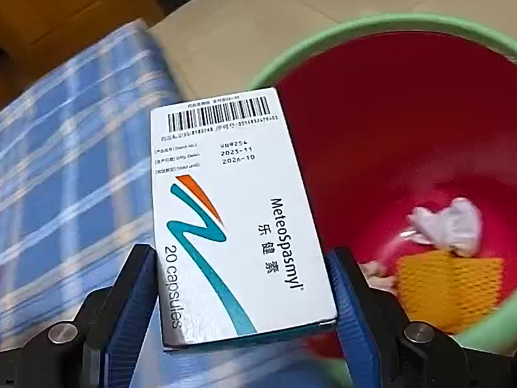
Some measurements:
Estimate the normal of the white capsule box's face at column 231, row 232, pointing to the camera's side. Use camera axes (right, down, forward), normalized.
(-0.05, -0.48, -0.87)
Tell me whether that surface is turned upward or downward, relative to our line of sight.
Upward.
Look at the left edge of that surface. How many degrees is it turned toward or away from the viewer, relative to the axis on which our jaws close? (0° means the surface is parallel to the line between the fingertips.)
4 degrees away from the viewer.
